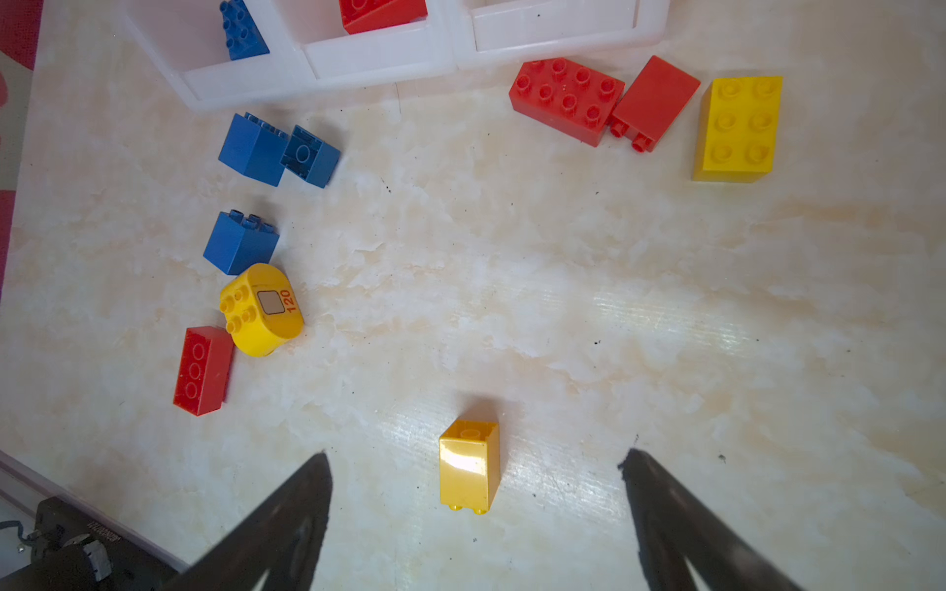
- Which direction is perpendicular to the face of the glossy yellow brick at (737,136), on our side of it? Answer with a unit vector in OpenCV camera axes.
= (-0.28, -0.01, -0.96)
